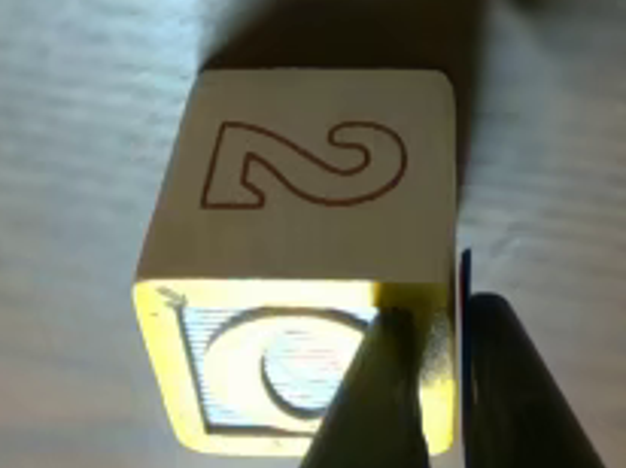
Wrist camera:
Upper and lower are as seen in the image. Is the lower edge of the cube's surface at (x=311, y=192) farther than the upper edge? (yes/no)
no
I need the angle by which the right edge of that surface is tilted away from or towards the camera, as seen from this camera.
towards by 9°
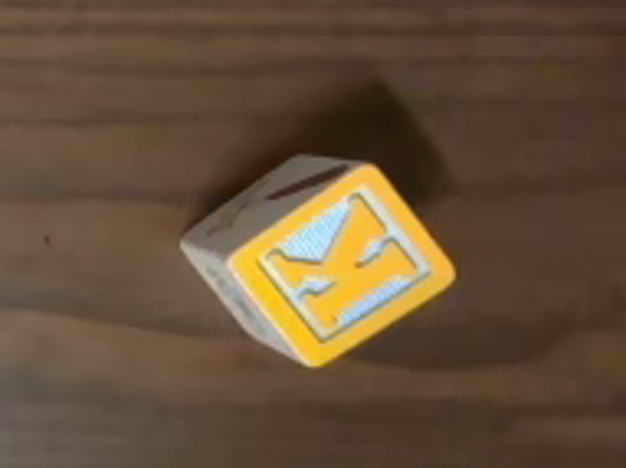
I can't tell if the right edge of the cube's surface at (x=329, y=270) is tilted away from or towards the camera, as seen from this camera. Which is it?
away
